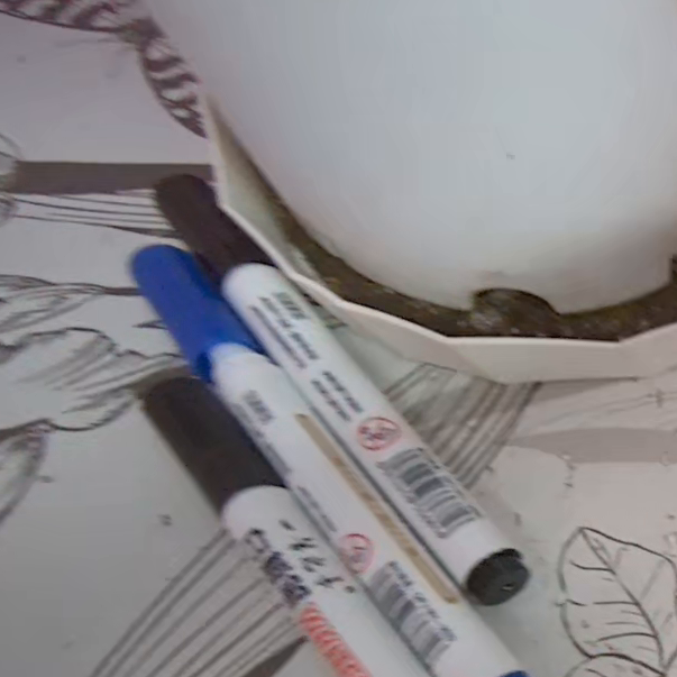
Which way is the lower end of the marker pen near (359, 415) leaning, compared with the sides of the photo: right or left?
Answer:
right
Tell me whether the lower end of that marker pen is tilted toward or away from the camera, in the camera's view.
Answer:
toward the camera
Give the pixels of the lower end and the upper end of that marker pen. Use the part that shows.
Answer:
(509, 598) and (165, 178)
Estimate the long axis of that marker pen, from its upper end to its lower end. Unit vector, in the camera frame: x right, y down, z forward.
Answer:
(0.41, 0.59, -0.70)
